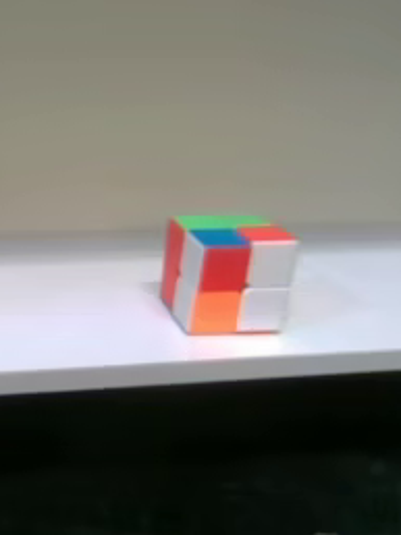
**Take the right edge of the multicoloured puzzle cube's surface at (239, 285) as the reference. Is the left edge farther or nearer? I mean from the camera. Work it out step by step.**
Normal (right, down, forward): (0.40, 0.33, -0.85)
Result: nearer

